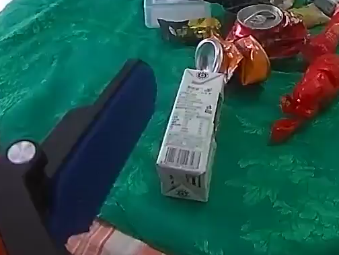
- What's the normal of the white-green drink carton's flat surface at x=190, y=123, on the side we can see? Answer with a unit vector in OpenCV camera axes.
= (-0.06, -0.65, -0.75)
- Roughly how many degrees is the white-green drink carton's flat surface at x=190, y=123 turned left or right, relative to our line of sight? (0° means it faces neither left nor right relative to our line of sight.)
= left by 2 degrees
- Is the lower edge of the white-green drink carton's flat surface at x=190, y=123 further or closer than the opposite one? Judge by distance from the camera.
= closer
